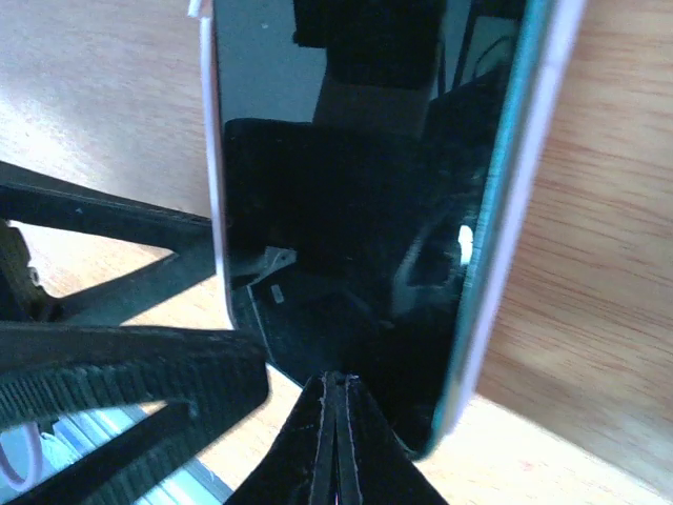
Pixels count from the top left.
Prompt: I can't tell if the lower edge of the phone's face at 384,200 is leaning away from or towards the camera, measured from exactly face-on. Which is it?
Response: Away

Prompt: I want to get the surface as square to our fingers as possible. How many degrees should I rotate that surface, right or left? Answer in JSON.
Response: {"turn": "right", "degrees": 35}

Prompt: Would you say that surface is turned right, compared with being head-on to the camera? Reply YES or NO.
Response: NO

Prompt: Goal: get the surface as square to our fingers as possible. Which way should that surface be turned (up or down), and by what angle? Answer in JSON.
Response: {"turn": "down", "degrees": 5}

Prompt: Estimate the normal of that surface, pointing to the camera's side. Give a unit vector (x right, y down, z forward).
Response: [-0.58, 0.30, -0.76]

